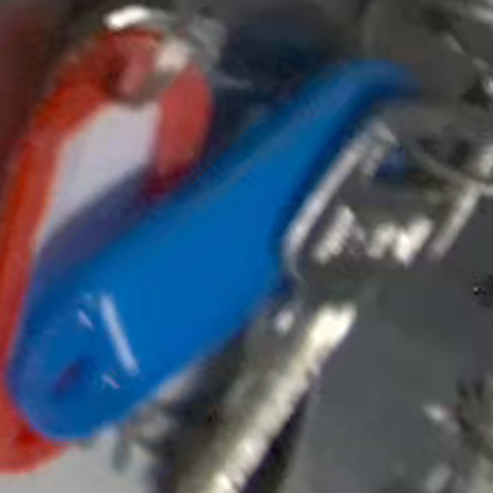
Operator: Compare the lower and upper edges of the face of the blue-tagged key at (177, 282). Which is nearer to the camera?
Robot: The upper edge.
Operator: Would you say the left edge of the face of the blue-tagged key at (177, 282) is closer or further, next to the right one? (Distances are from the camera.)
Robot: Closer.
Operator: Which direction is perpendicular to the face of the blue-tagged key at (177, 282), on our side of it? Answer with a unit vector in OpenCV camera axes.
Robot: x=0.68, y=0.52, z=-0.51
